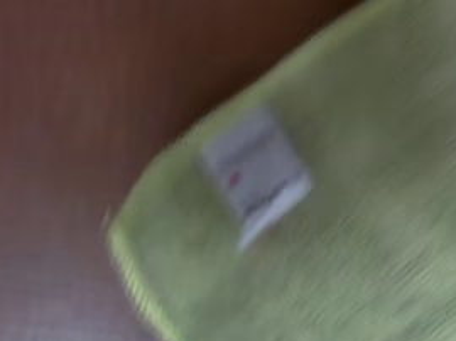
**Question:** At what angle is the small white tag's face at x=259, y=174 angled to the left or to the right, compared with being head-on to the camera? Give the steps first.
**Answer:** Normal (right, down, forward): [0.02, -0.06, -1.00]
Result: 4 deg to the right

